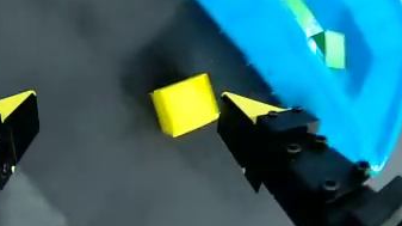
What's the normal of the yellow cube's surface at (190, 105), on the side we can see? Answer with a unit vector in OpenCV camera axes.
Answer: x=0.39, y=0.05, z=-0.92
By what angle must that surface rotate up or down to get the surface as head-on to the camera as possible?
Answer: turn it 1 degree up
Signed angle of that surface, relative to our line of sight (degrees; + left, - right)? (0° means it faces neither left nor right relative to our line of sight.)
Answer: -21
